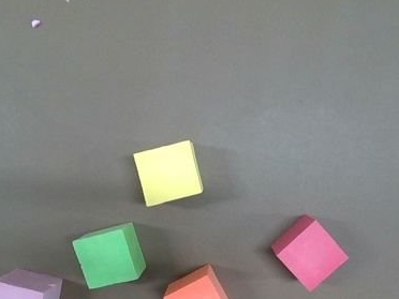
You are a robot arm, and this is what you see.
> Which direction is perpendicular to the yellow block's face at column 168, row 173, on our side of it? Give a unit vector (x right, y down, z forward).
[-0.10, -0.06, -0.99]
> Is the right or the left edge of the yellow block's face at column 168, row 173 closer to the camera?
right
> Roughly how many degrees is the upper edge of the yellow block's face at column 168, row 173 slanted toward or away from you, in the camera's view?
0°
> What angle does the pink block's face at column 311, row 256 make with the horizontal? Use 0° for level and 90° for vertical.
1°
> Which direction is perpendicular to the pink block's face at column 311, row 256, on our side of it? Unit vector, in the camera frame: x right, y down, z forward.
[-0.06, -0.05, -1.00]
